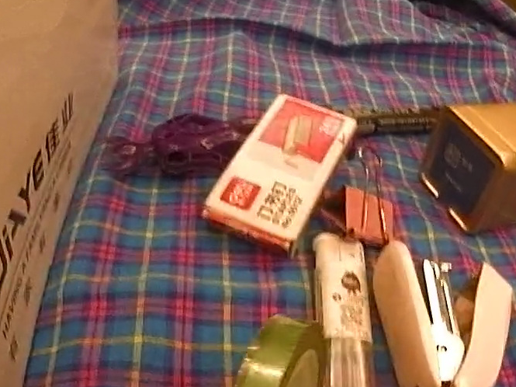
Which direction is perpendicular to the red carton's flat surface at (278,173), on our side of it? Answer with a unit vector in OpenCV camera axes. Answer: [0.05, -0.55, -0.83]
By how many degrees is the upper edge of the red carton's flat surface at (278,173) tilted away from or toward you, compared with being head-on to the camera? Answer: Away by 36°
